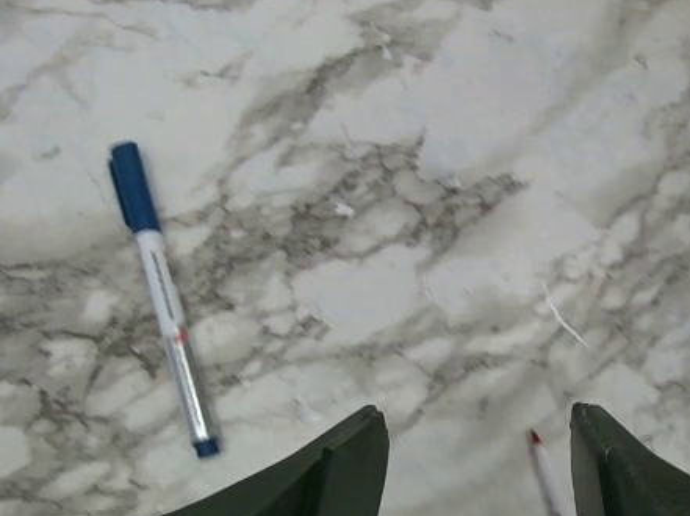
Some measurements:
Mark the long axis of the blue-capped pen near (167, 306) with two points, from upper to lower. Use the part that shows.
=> (121, 144) and (209, 457)
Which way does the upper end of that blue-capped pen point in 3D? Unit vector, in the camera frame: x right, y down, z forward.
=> x=-0.27, y=-0.92, z=0.29
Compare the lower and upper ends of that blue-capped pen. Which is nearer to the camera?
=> the lower end
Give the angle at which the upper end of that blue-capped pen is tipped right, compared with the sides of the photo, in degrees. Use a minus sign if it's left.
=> -16
